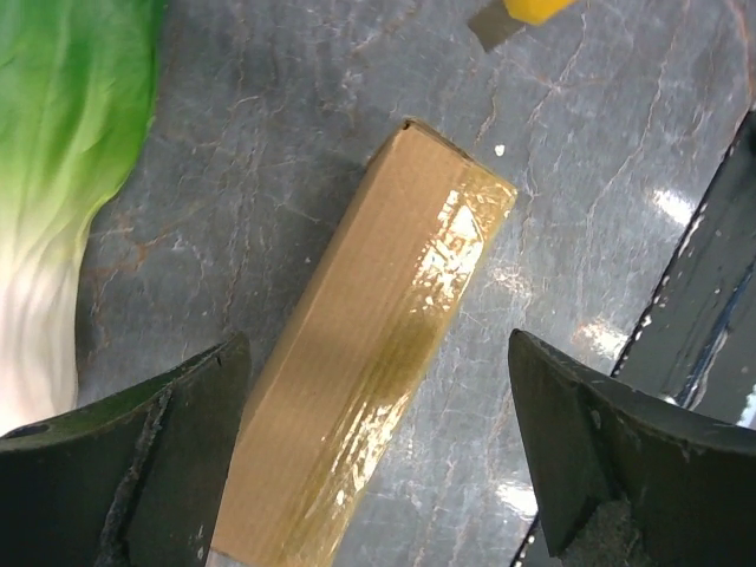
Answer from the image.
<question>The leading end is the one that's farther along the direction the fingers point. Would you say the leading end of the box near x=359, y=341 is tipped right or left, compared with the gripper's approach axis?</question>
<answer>Right.</answer>
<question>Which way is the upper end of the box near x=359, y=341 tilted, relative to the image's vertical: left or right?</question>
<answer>Right.</answer>
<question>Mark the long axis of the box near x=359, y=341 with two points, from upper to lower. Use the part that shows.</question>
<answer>x=461, y=144 and x=244, y=563</answer>
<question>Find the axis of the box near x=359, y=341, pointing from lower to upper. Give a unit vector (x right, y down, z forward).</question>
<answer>(0.46, -0.89, 0.05)</answer>
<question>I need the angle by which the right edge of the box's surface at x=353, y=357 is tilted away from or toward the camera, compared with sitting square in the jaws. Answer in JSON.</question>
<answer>{"direction": "away", "degrees": 11}</answer>
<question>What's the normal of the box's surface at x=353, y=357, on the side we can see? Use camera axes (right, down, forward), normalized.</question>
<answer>(0.17, 0.04, -0.98)</answer>
